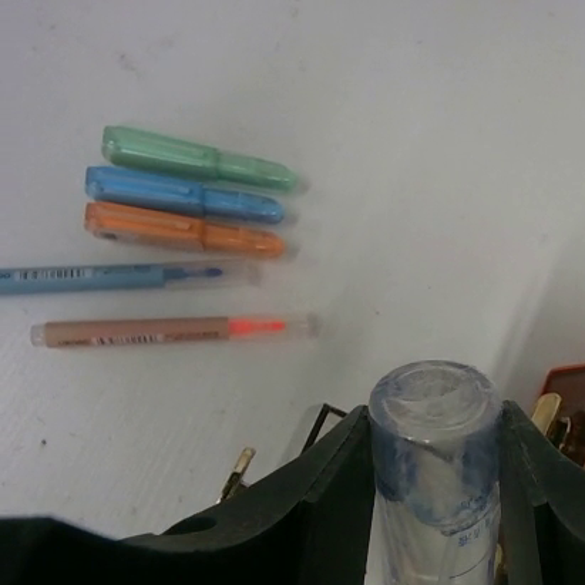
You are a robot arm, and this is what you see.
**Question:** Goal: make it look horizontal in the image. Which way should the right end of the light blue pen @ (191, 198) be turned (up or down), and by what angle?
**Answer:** turn it up by 10°

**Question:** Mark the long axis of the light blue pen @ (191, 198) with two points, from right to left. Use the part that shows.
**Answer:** (284, 213) and (85, 180)

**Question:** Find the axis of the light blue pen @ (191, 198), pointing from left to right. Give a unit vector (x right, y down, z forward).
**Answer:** [0.98, 0.10, 0.19]

